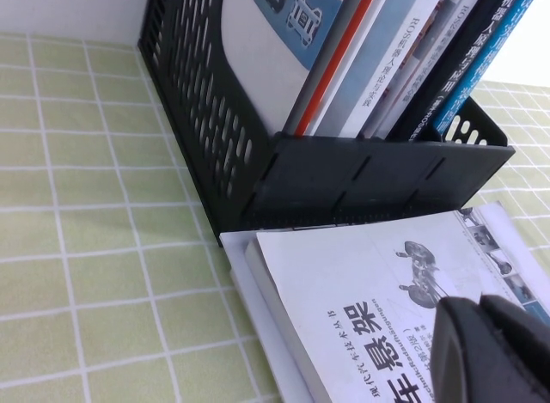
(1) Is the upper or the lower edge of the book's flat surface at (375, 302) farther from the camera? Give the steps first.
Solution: Normal (right, down, forward): [0.36, -0.66, -0.66]
Result: Upper
